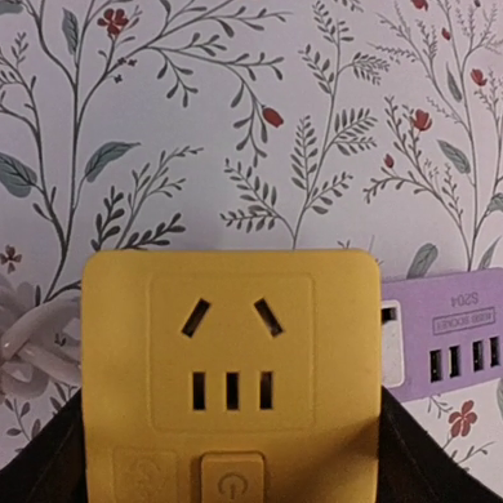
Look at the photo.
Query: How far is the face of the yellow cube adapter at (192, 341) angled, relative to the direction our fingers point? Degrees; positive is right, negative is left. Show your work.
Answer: Normal (right, down, forward): [0.07, -0.10, -0.99]
Fingers: [-0.04, -0.55, 0.84]
Result: 2
